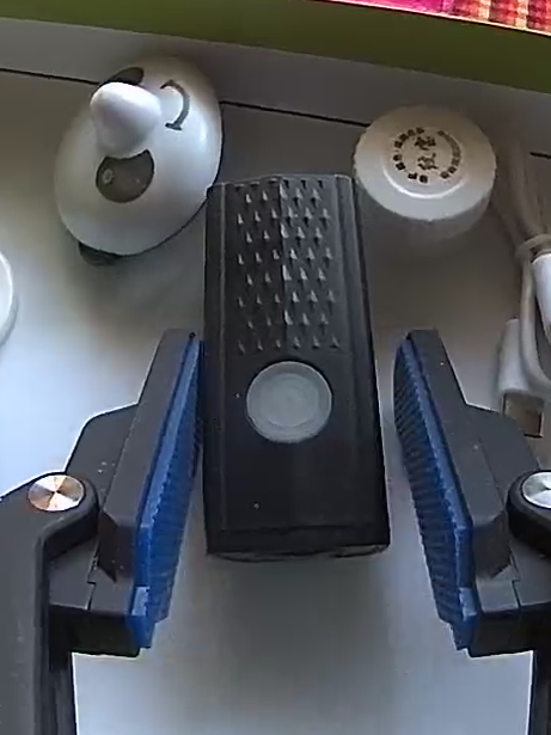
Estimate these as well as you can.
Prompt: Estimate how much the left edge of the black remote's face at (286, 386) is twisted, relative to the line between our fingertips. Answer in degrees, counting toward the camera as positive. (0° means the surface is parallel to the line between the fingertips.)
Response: -2

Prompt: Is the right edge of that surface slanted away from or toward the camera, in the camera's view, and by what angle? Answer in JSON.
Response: {"direction": "toward", "degrees": 2}

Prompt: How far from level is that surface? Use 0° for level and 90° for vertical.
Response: 2 degrees

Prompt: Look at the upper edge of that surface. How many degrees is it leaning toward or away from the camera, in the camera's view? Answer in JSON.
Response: {"direction": "away", "degrees": 19}

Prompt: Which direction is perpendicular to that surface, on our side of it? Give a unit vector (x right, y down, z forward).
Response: (-0.05, -0.35, -0.94)

